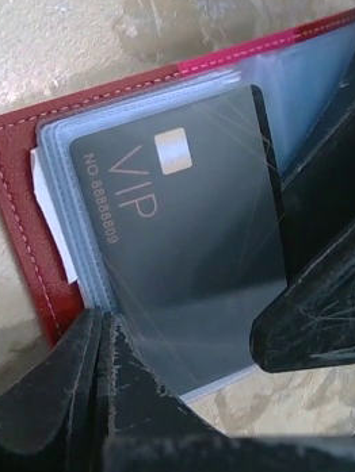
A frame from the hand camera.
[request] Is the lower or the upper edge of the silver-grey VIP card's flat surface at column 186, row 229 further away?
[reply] Lower
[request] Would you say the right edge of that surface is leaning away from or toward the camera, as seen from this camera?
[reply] Away
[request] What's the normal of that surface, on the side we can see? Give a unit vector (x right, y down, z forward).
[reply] (0.33, 0.22, -0.92)
